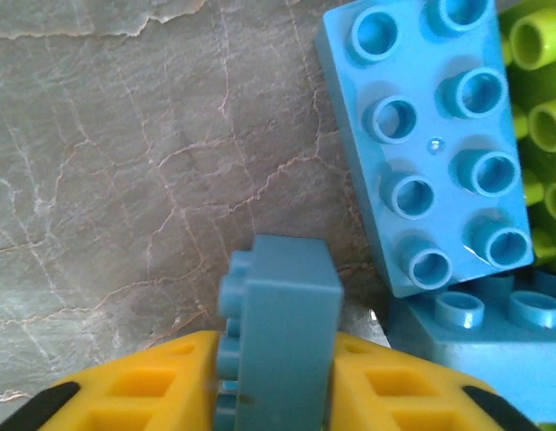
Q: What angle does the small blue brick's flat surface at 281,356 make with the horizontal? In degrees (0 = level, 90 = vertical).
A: 2 degrees
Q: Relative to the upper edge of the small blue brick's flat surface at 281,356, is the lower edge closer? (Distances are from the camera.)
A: no
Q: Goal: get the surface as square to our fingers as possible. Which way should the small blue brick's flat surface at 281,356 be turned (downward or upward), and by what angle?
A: turn it 14 degrees down
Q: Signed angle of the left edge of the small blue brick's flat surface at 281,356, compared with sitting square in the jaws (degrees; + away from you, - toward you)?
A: 2
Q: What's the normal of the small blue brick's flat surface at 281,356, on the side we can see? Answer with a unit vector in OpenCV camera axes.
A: x=-0.02, y=0.20, z=-0.98
